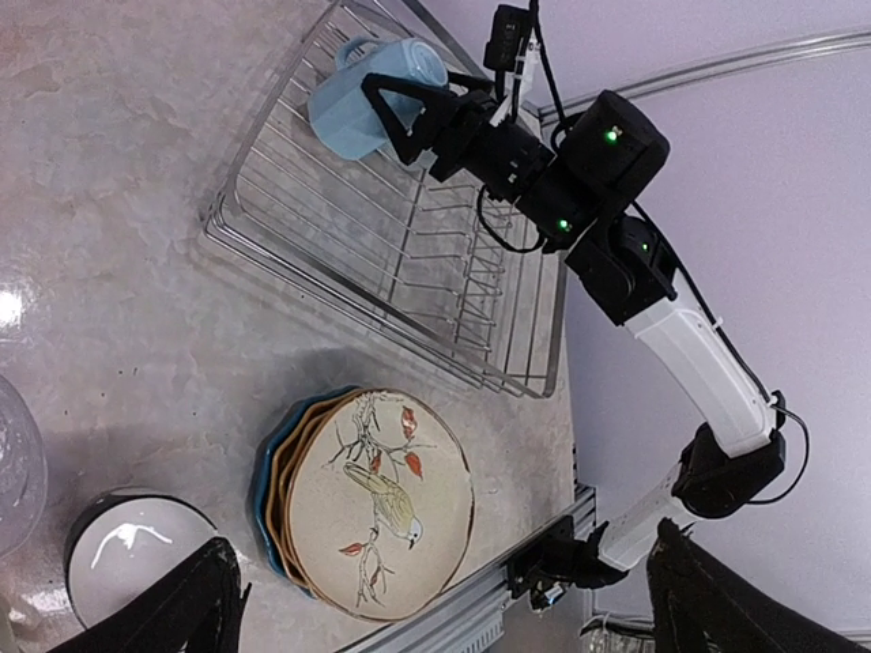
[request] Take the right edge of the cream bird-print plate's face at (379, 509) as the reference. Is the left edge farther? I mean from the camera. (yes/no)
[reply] No
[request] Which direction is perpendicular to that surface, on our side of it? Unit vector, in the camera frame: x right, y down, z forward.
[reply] [0.71, -0.23, -0.67]
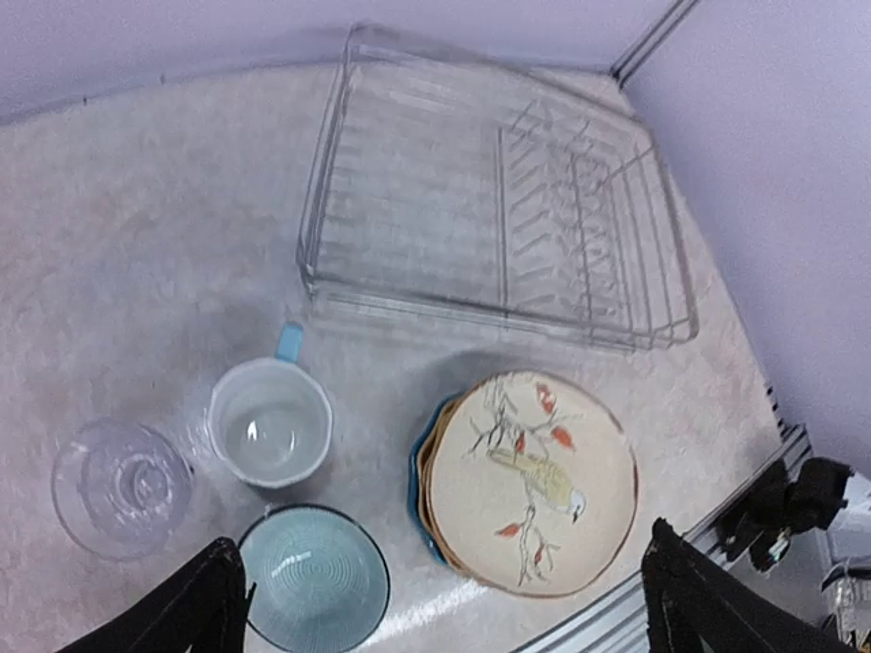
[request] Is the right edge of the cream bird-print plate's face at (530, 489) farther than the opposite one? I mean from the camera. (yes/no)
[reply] Yes
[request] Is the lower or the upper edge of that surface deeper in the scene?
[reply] Upper
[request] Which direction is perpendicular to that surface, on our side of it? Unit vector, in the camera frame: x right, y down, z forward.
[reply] [0.25, -0.44, -0.86]
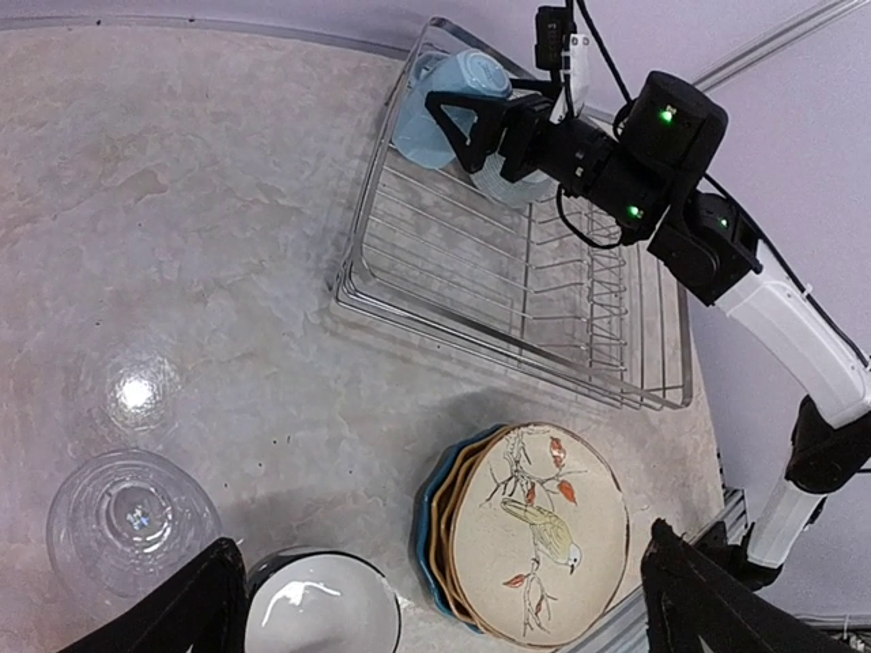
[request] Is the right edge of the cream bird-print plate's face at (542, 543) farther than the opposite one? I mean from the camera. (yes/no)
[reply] Yes
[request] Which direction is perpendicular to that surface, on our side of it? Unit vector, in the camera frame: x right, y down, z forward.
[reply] [0.46, -0.38, -0.80]
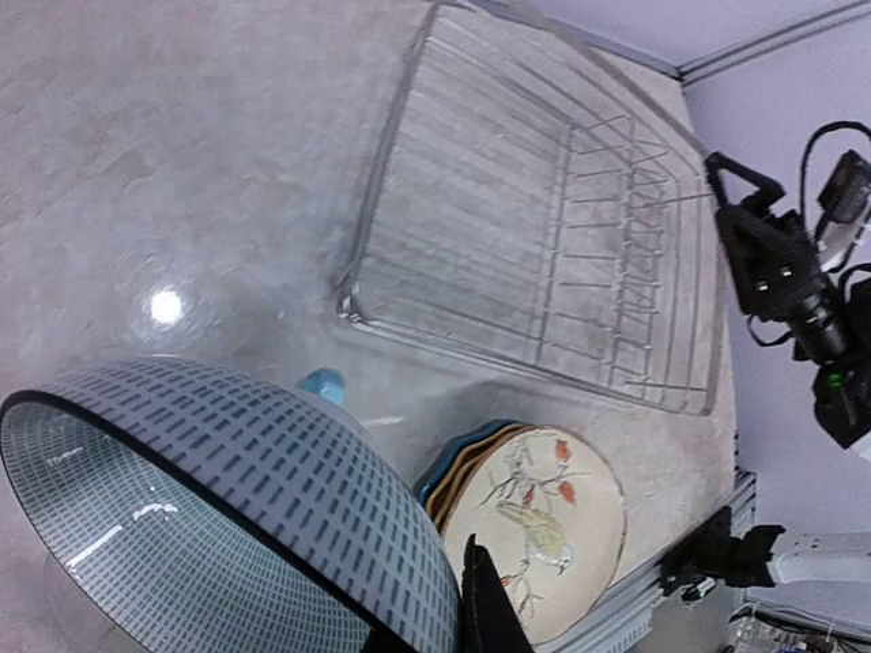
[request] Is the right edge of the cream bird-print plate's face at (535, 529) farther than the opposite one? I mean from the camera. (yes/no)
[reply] Yes
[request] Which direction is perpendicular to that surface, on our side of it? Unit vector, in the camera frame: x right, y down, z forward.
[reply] [0.43, -0.19, -0.89]
